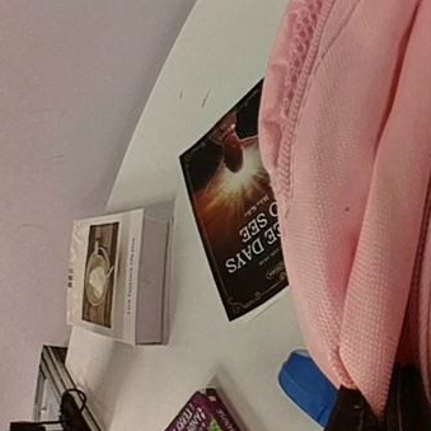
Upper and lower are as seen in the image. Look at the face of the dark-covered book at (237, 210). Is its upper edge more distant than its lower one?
Yes.
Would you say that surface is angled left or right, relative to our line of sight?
Left.
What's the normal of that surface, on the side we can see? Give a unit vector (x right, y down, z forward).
(-0.69, -0.24, -0.69)
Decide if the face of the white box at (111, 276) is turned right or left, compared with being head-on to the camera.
Left.
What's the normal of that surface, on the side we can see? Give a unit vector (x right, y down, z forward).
(-0.75, -0.19, -0.63)
